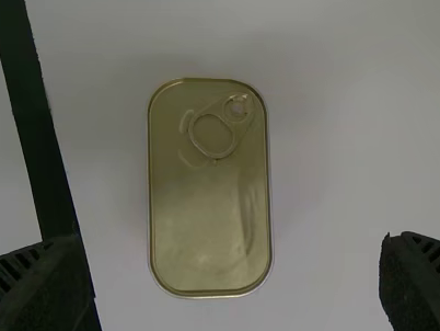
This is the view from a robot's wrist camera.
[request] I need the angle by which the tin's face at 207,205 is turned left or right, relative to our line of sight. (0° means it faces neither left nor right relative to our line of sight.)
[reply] Left by 2°
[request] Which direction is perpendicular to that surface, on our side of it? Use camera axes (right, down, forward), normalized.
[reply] (-0.01, -0.16, -0.99)
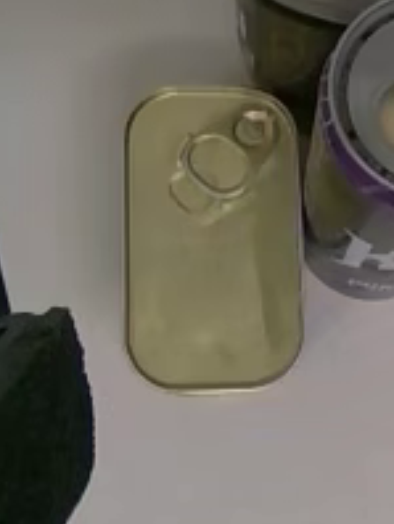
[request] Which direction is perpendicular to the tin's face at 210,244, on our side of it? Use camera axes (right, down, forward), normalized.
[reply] (-0.09, -0.18, -0.98)
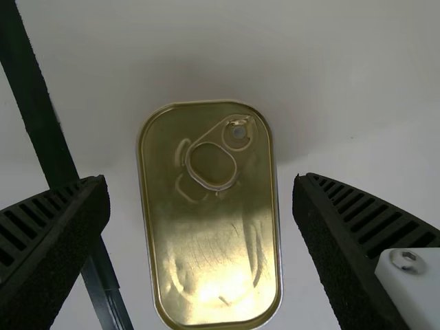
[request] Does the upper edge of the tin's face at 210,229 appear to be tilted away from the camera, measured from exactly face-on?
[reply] No
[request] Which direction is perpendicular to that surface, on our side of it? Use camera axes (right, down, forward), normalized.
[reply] (-0.03, 0.13, -0.99)
